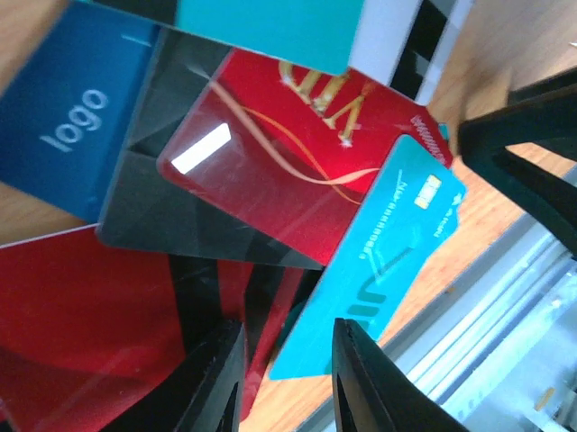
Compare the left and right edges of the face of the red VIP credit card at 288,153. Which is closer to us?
The left edge
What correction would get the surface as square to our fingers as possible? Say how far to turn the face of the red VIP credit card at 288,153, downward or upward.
Turn it 3 degrees upward
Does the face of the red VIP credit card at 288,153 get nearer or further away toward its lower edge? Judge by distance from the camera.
Further away
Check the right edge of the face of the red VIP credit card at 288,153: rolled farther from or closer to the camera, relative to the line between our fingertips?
Farther from the camera
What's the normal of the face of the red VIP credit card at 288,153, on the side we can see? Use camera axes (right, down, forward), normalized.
x=0.53, y=0.42, z=-0.74
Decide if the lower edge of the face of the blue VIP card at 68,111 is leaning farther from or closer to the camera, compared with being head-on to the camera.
Farther from the camera
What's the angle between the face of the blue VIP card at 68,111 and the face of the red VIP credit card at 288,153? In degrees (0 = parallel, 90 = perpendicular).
4 degrees
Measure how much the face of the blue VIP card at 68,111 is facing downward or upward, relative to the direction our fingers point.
1 degree downward
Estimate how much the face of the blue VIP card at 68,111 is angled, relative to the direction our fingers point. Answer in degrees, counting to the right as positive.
28
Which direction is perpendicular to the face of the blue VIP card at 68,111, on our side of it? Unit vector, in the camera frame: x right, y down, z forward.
x=0.47, y=0.41, z=-0.78
